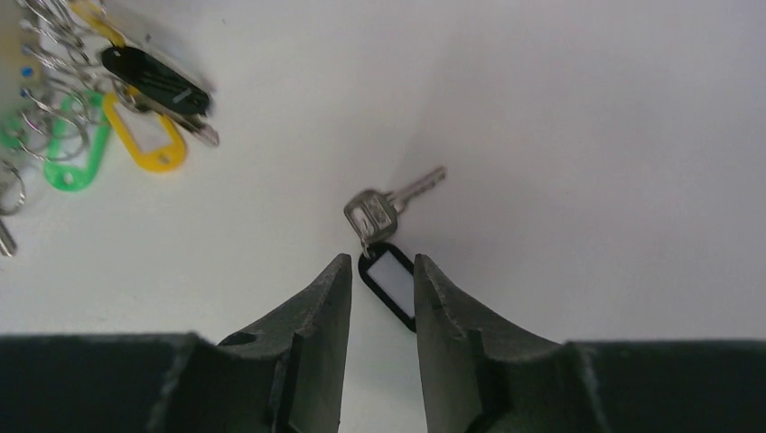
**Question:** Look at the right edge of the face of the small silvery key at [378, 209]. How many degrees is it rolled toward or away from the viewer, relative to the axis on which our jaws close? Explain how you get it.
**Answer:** Normal (right, down, forward): x=0.02, y=-0.21, z=-0.98
Line between the fingertips: x=1.00, y=0.00, z=0.00
Result: Away by 1°

